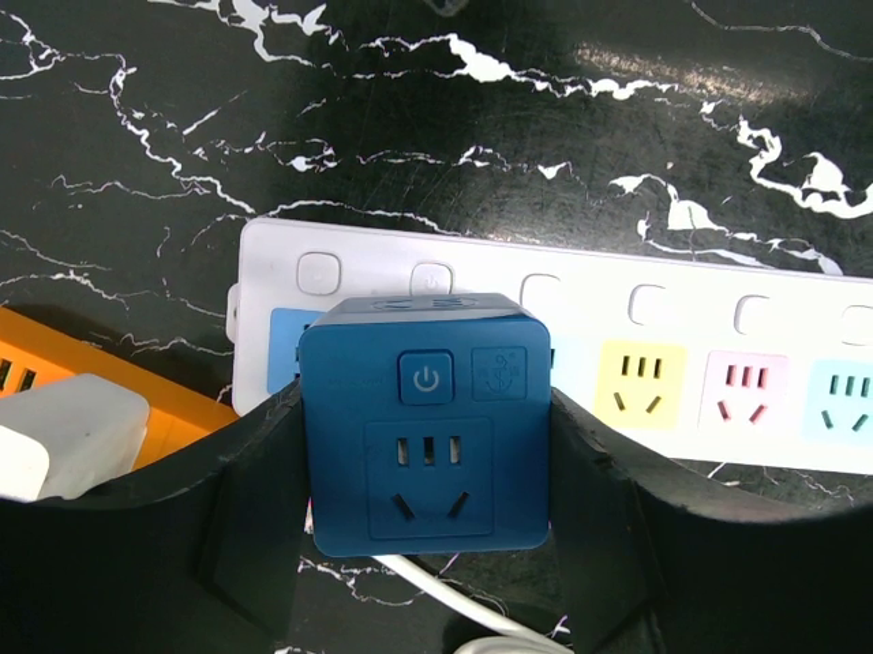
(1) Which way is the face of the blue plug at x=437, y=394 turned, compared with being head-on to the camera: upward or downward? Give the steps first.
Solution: Normal (right, down, forward): (0.03, 0.13, -0.99)
Result: down
